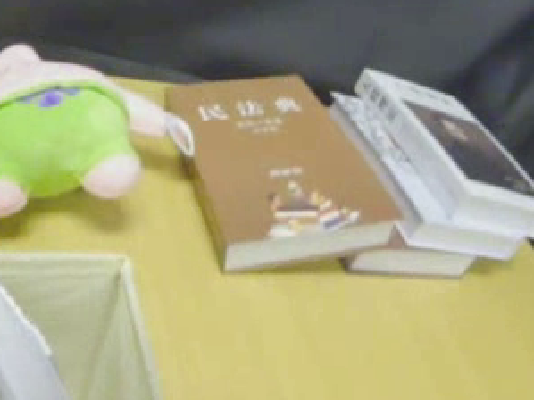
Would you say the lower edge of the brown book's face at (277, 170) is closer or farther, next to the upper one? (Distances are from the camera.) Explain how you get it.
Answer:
Normal (right, down, forward): x=0.11, y=-0.75, z=-0.65
Result: Closer
